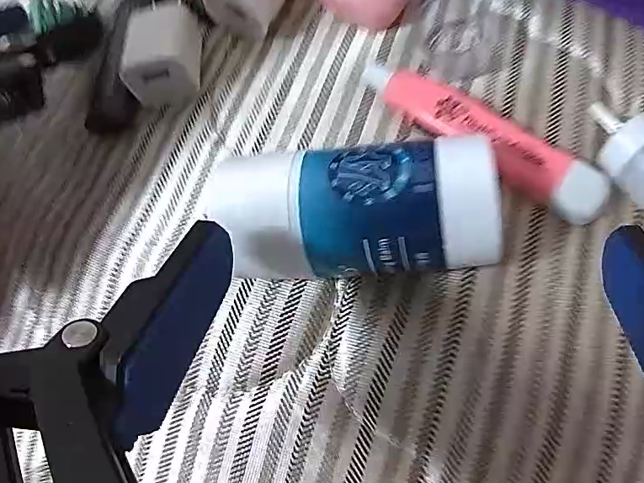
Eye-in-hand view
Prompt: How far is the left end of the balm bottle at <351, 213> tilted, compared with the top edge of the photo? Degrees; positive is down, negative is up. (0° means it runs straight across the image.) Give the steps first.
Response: Ends: left <203, 223>; right <500, 197>
Result: 5

